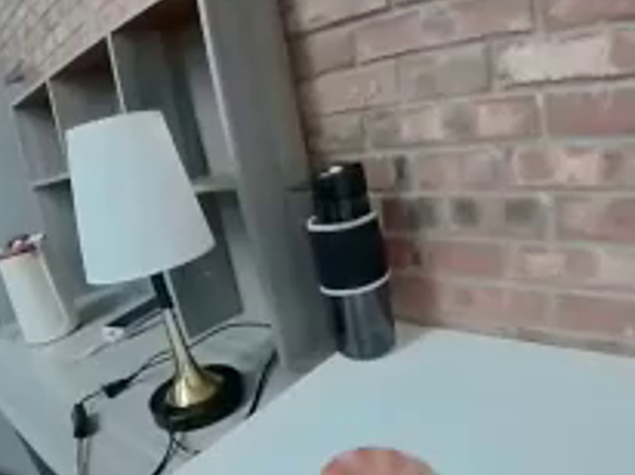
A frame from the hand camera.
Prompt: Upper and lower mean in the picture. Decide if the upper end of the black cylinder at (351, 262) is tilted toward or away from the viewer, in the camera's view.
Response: Toward.

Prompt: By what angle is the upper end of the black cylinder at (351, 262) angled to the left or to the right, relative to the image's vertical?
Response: 10 deg left.

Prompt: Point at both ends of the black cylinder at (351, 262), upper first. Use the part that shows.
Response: (334, 165) and (368, 358)

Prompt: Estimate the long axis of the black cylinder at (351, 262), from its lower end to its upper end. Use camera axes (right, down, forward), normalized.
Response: (-0.18, -0.95, -0.23)

